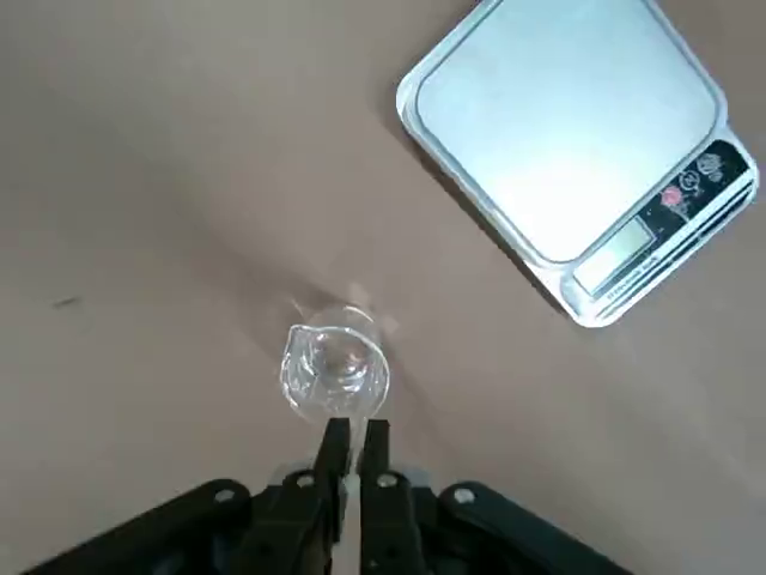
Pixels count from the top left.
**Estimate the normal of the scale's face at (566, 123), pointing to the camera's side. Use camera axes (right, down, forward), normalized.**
x=0.02, y=0.16, z=-0.99

